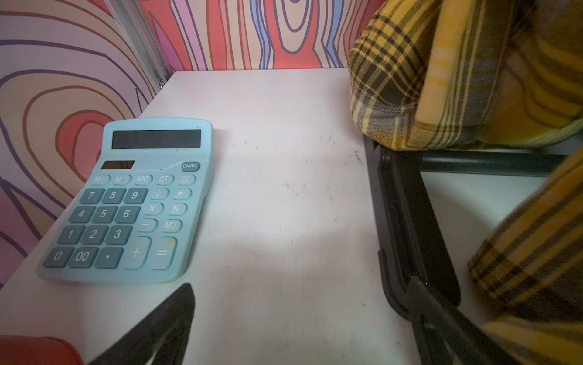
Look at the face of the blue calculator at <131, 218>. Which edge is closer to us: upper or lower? the lower edge
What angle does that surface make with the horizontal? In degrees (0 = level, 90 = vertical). 9 degrees
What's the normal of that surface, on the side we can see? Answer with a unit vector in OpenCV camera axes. (-0.04, -0.49, -0.87)
